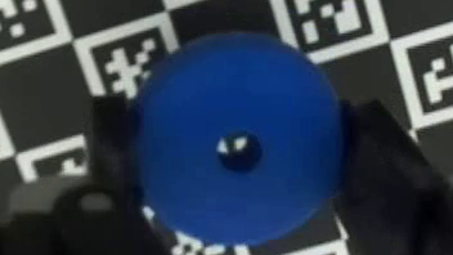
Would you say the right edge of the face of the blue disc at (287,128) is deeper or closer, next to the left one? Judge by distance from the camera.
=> deeper
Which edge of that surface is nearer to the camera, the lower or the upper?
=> upper
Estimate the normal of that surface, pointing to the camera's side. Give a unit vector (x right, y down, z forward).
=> x=0.13, y=0.34, z=-0.93
